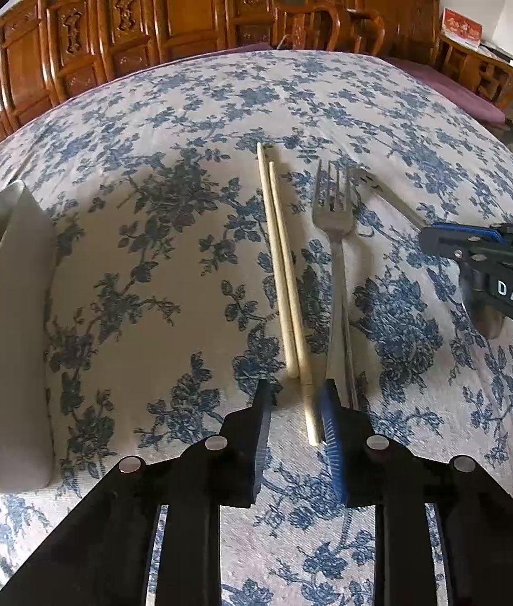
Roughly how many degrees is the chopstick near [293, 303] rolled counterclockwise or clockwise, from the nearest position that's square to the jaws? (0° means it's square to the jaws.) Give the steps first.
Ends: upper [271, 161]; lower [316, 446]
Axis, lower to upper (right, down, forward): [-0.09, -0.89, 0.45]
Fingers: [0.13, -0.22, 0.97]
Result: counterclockwise by 11 degrees

